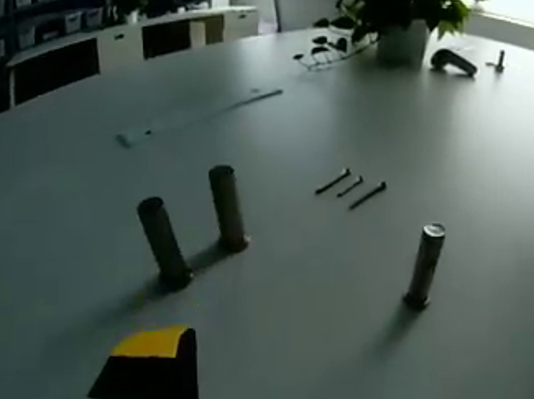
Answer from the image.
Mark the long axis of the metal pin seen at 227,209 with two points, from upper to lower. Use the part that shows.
220,165 and 236,252

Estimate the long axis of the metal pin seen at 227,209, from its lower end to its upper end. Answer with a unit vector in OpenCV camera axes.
(-0.09, -0.83, -0.55)

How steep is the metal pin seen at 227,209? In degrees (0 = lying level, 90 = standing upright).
89°.

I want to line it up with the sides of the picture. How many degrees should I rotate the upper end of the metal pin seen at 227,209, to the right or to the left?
Turn it 11° right.

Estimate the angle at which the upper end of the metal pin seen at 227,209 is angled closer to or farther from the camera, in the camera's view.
35° closer.

